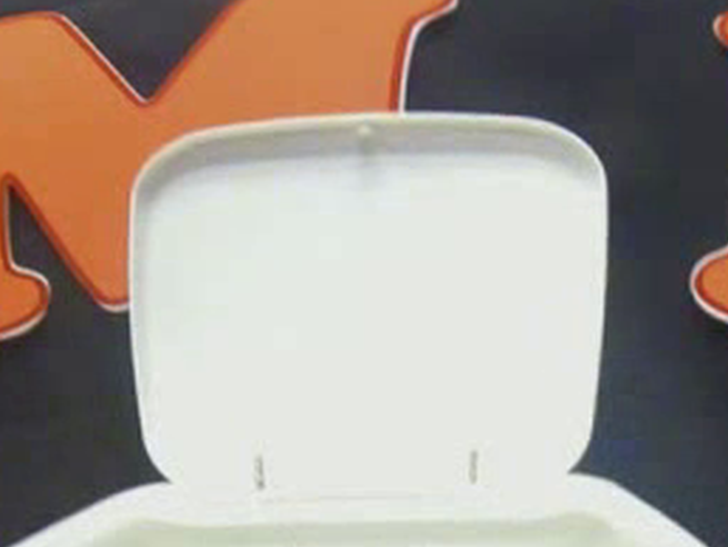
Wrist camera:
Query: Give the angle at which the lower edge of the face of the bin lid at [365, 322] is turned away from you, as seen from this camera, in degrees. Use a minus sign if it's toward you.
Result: -1
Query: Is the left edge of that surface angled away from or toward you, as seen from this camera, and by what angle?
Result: 4 degrees away from me
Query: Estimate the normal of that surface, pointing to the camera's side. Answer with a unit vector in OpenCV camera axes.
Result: (-0.08, -0.08, -0.99)
